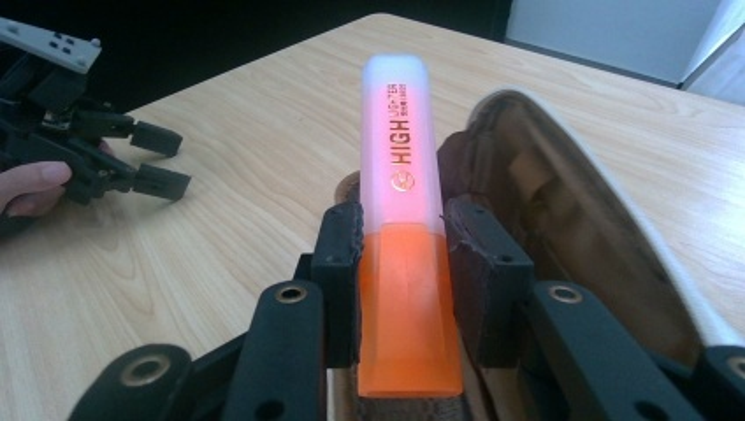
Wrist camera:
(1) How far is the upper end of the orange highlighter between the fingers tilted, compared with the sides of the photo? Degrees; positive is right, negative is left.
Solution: -2
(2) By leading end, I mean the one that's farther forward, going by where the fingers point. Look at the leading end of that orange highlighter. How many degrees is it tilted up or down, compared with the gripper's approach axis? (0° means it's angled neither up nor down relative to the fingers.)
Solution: Up by 42 deg.
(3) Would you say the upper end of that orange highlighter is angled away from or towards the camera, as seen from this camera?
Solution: Away.
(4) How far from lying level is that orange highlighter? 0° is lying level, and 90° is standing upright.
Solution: 16 deg.
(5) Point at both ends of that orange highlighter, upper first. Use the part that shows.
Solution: (395, 54) and (409, 397)
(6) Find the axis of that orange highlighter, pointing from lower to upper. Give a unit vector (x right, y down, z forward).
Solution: x=0.00, y=-0.87, z=0.50
